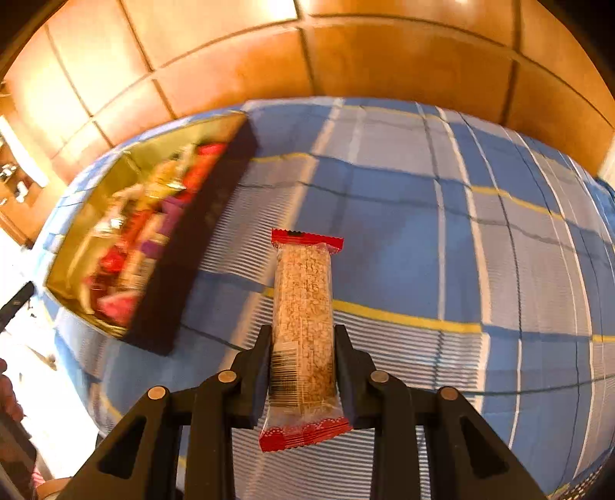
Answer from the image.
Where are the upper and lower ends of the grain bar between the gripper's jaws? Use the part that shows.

<303, 229> and <302, 454>

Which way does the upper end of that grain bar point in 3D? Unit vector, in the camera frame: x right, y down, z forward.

[-0.01, -0.79, 0.62]

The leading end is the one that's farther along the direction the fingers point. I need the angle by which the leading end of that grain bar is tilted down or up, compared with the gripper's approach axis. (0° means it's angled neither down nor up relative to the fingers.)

up by 42°

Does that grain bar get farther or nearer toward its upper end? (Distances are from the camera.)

farther

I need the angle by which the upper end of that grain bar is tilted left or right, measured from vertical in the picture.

0°

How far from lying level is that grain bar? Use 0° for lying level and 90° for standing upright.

5°

